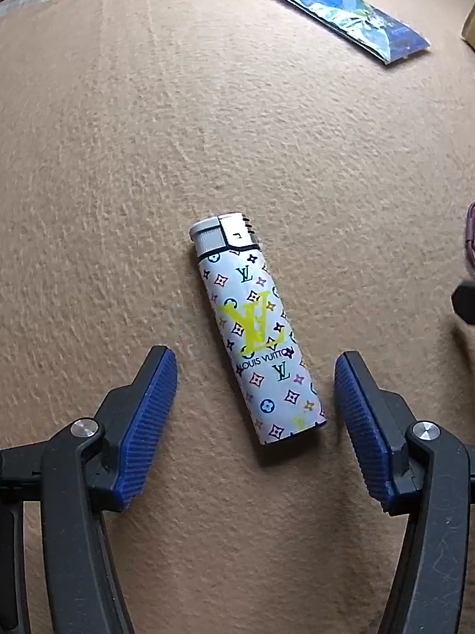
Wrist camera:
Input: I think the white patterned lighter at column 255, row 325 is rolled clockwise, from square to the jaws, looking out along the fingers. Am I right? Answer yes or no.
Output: No.
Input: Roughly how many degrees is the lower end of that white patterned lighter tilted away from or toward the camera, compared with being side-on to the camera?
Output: Toward the camera by 13 degrees.
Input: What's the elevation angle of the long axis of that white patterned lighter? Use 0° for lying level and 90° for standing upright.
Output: 1 degree.
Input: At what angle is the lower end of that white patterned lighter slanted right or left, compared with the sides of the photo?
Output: Right by 21 degrees.
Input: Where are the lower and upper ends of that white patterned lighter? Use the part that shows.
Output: column 298, row 434 and column 214, row 215
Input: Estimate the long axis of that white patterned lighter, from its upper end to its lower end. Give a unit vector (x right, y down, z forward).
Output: (0.33, 0.91, -0.23)
